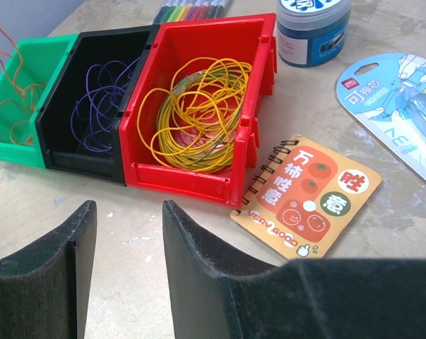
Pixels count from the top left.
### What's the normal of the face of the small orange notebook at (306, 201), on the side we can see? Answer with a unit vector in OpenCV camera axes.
x=-0.15, y=-0.42, z=-0.90

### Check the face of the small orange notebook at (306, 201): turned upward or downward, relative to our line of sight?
upward

